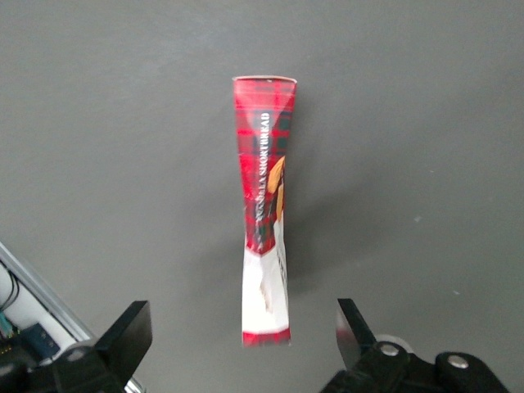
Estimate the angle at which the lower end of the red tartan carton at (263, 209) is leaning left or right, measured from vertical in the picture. 1° right.
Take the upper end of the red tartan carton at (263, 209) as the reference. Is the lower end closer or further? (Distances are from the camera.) Further.
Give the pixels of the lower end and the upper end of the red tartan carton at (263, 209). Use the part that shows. (266, 345) and (261, 76)
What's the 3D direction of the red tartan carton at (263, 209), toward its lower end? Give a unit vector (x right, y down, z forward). [0.02, 0.97, 0.26]
